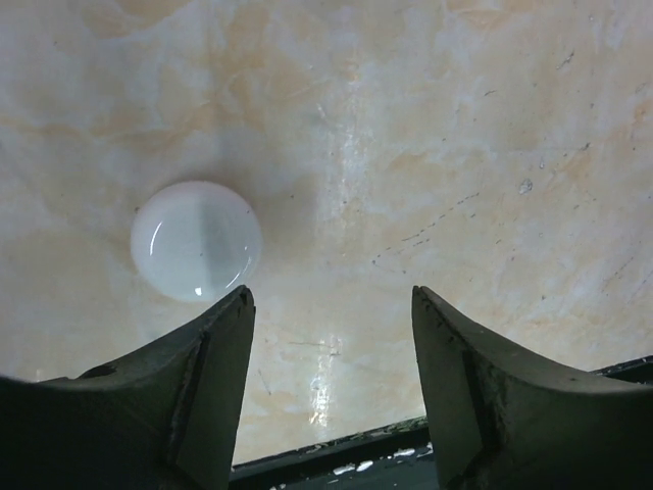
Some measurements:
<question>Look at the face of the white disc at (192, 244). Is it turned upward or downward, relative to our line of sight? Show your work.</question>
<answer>Normal (right, down, forward): [0.33, 0.41, -0.85]
Result: downward</answer>
